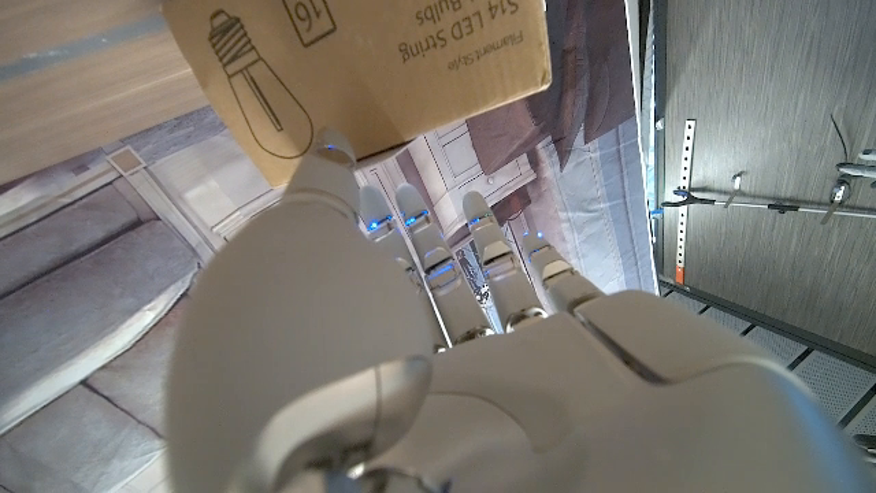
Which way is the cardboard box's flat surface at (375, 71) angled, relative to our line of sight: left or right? left
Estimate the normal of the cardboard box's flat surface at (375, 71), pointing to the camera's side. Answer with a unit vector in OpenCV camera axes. (-0.18, 0.52, -0.83)
